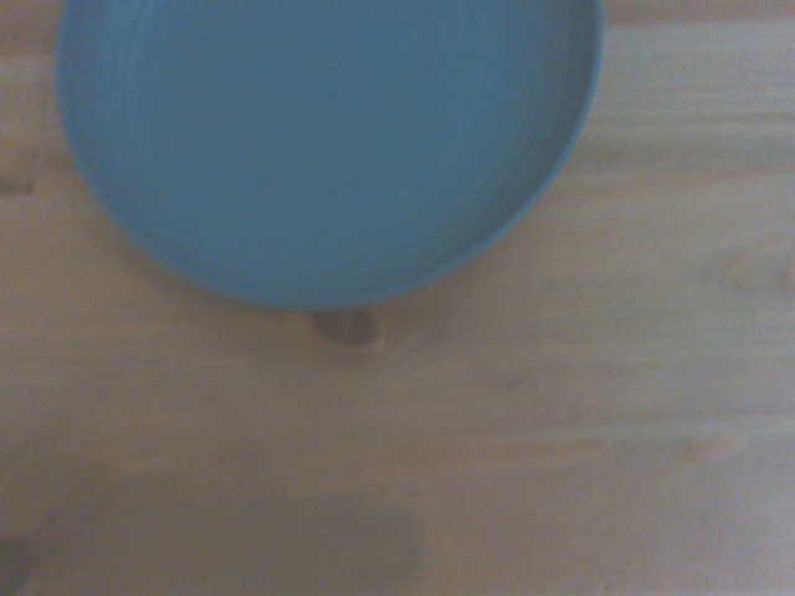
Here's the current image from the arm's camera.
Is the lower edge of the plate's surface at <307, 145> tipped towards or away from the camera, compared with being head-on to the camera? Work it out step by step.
Normal (right, down, forward): [-0.03, -0.29, -0.96]
Result: towards the camera

